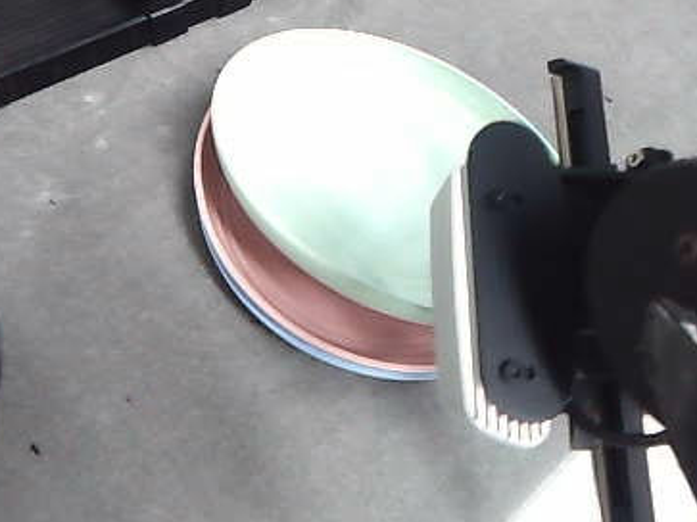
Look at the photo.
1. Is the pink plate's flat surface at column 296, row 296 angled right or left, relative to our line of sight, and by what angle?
Right by 9°.
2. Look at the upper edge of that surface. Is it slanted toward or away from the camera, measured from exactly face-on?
Away from the camera.
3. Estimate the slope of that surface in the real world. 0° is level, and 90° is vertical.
6°.
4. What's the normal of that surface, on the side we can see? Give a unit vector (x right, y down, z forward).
x=0.20, y=-0.36, z=-0.91
